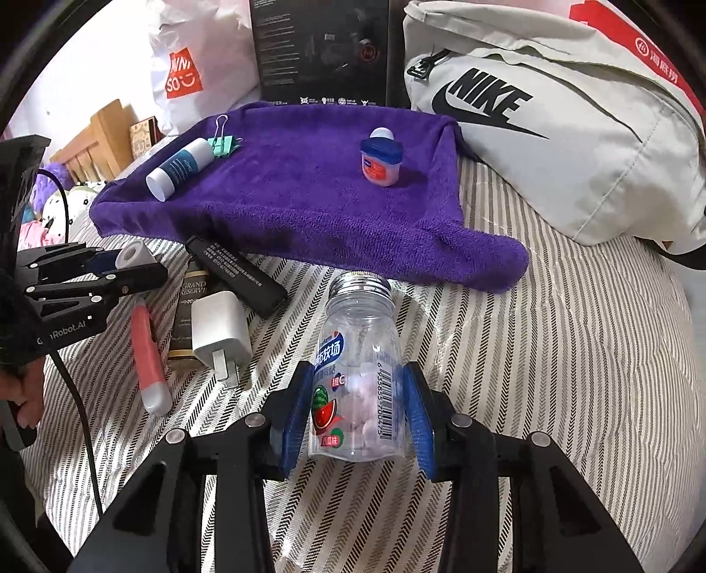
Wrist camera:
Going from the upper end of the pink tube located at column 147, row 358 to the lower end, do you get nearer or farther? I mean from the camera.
Nearer
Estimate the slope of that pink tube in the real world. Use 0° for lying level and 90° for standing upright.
1 degree
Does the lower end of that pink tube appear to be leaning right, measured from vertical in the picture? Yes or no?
Yes
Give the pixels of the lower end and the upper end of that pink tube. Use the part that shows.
column 163, row 417 and column 137, row 297
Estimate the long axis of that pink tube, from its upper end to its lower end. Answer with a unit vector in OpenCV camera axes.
(0.60, 0.62, -0.50)
